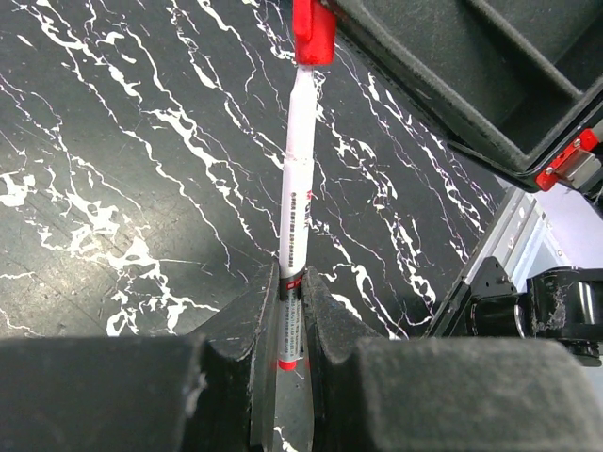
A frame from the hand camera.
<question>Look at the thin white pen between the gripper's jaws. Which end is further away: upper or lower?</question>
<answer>The lower end</answer>
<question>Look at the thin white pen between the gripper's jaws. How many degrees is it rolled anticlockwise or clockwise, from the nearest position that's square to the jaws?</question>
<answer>Clockwise by 4 degrees</answer>
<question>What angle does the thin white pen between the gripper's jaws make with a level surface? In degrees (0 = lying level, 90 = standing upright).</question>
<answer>40 degrees</answer>
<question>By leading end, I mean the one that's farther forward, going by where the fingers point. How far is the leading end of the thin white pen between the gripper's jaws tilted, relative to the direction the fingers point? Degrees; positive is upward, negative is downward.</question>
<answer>68</answer>
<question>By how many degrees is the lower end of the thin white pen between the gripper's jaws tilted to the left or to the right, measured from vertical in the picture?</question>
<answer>To the left by 4 degrees</answer>
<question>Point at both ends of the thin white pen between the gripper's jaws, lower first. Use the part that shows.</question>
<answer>(286, 369) and (305, 65)</answer>
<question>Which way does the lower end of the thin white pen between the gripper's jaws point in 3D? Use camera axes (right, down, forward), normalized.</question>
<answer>(-0.06, 0.89, 0.45)</answer>
